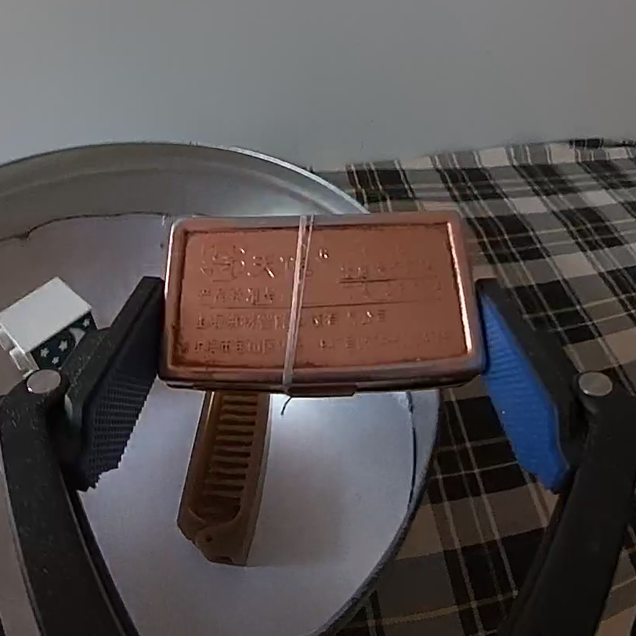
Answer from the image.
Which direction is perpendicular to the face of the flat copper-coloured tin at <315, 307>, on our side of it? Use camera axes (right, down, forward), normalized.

(-0.04, -0.30, -0.95)

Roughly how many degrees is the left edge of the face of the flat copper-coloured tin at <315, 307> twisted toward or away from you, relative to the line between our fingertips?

3° away

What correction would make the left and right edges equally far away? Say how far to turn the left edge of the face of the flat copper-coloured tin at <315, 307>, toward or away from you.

turn it 3° toward me

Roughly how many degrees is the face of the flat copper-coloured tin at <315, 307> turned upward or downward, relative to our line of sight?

19° up

